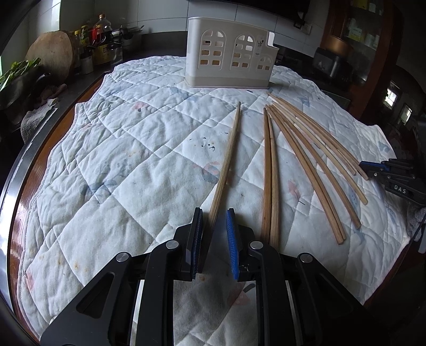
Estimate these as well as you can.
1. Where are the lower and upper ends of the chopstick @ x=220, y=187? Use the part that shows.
x=197, y=272 and x=241, y=102
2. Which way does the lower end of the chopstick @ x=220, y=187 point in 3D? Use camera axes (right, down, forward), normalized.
x=-0.23, y=0.75, z=-0.62
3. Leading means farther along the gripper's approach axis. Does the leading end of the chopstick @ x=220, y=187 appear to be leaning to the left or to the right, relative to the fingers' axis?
to the right
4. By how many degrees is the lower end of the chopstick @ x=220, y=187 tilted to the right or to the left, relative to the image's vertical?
to the left by 14°
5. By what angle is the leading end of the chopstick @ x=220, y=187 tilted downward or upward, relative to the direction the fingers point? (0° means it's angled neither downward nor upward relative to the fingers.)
upward by 35°
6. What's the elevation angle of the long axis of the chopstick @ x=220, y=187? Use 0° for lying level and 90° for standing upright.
1°
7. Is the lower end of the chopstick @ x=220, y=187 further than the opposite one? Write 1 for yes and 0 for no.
0
